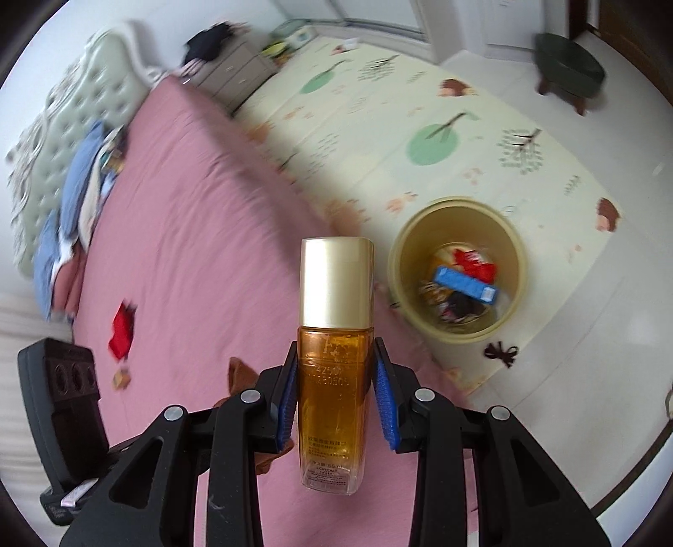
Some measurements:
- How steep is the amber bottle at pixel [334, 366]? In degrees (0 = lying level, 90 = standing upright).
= 5°.
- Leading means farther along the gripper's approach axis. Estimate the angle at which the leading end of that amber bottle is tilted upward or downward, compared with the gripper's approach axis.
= Upward by 74°.
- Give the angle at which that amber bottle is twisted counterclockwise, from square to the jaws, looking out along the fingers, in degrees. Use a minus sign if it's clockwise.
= -3
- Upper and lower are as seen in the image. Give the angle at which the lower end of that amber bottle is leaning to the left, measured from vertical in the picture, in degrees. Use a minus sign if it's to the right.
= 3
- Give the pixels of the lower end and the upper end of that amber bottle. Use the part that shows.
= [326, 494] and [341, 236]
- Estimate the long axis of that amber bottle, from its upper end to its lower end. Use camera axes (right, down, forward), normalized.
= [-0.05, 1.00, -0.06]
